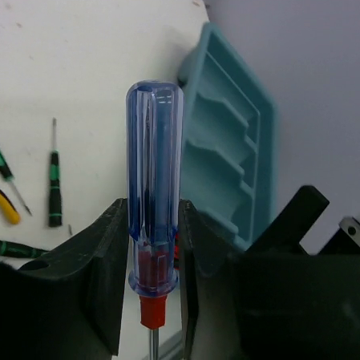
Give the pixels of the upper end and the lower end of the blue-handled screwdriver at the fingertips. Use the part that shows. (154, 81) and (152, 358)
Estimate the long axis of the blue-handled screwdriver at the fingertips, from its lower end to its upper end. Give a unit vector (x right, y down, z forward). x=0.04, y=-0.92, z=-0.38
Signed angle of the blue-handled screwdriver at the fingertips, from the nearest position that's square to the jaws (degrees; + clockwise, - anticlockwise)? 2
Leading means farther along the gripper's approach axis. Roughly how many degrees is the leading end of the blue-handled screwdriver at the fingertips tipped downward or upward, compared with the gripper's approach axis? upward by 60°
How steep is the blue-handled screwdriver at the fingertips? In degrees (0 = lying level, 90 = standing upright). 28°
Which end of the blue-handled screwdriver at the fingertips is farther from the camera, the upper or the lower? the lower end
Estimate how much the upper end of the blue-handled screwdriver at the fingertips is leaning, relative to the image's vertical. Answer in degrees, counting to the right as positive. 0
